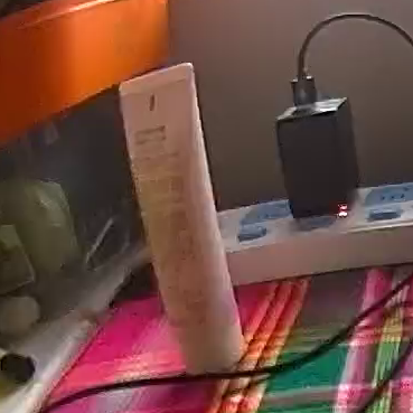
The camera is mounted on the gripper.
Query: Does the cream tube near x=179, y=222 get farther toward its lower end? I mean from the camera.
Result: Yep.
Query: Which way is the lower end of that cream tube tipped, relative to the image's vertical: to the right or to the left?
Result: Right.
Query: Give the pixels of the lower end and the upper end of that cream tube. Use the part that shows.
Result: x=221, y=372 and x=150, y=72
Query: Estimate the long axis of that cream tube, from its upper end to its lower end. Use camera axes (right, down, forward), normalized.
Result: [0.27, 0.95, 0.17]
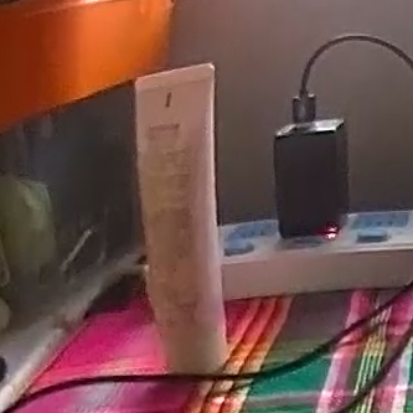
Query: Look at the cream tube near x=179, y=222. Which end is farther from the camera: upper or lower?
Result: Lower.
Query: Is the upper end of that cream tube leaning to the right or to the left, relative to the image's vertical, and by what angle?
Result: 3° left.
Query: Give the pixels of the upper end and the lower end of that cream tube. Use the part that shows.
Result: x=178, y=68 and x=194, y=376
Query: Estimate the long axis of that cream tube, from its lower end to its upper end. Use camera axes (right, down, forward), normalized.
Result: [-0.11, -0.98, -0.15]
